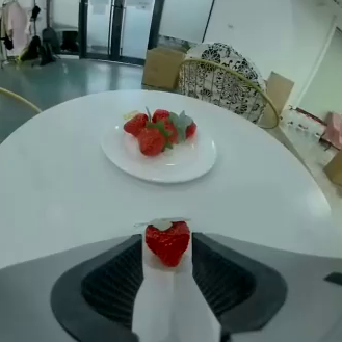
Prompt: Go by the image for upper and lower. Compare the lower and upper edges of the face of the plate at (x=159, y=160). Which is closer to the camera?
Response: Lower.

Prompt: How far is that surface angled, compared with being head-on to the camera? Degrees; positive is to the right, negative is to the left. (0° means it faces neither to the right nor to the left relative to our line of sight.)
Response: 12

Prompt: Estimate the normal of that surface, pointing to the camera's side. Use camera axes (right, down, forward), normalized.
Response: [0.20, -0.67, -0.71]

